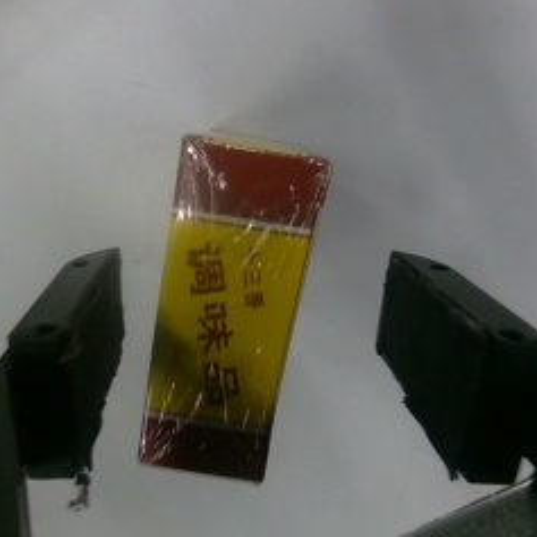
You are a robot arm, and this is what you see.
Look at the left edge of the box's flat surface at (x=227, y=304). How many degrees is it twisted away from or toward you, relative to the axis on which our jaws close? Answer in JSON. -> {"direction": "away", "degrees": 3}
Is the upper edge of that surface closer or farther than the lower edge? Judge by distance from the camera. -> closer
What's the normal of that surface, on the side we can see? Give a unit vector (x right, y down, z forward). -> (0.08, 0.26, -0.96)
